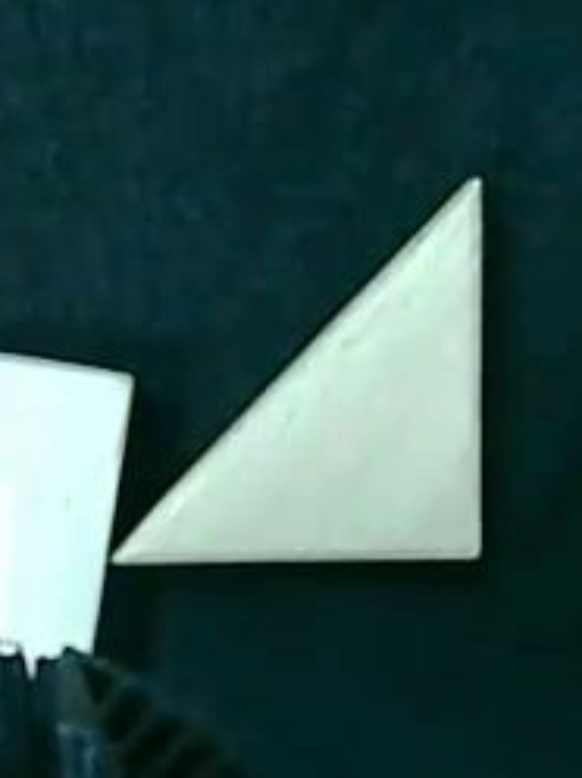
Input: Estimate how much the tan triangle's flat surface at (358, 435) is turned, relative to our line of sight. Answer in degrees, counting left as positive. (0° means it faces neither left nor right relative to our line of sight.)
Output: -6
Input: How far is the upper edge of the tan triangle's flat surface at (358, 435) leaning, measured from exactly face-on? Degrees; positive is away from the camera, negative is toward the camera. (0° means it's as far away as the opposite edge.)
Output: -3
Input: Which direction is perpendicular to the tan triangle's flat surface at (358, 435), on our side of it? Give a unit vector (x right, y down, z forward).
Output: (0.05, 0.02, -1.00)
